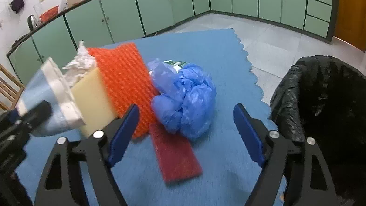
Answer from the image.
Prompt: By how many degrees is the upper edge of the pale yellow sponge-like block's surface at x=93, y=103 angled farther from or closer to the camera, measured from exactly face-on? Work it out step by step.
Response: Normal (right, down, forward): x=0.48, y=-0.03, z=-0.88
Result: 0°

